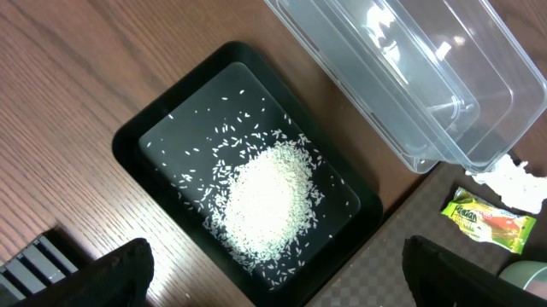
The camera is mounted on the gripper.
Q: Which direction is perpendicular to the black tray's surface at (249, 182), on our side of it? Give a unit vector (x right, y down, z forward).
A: (0.14, -0.02, -0.99)
